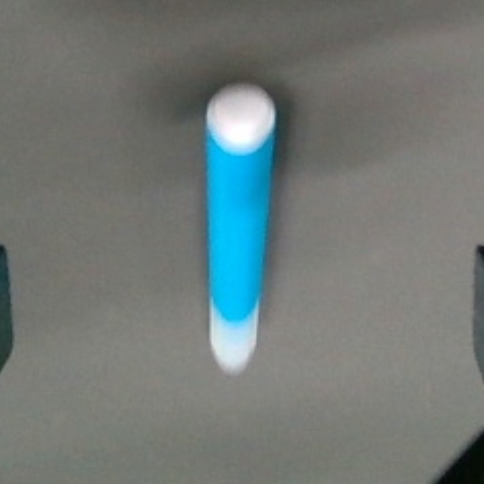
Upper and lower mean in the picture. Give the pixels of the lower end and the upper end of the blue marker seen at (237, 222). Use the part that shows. (232, 372) and (243, 84)
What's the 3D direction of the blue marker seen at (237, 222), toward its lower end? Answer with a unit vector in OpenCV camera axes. x=-0.02, y=0.46, z=0.89
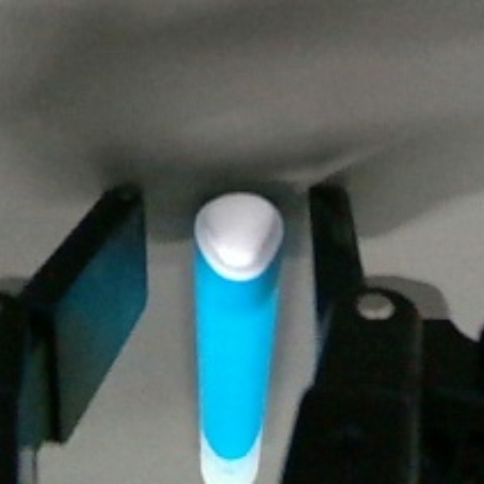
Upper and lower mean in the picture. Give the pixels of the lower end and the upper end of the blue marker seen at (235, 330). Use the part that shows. (230, 483) and (239, 194)
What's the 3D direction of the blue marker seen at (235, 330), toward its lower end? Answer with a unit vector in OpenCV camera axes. x=-0.02, y=0.55, z=0.84
